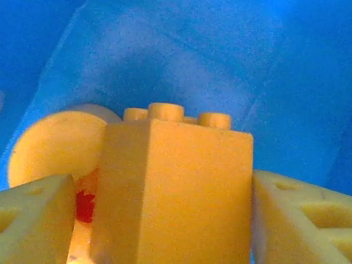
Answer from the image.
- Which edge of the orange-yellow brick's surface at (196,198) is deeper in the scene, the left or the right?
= the right edge
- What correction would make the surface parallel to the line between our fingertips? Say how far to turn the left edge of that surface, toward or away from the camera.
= turn it 25° away from the camera
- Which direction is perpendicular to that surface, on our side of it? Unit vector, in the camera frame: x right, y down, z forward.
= (0.47, 0.00, -0.88)
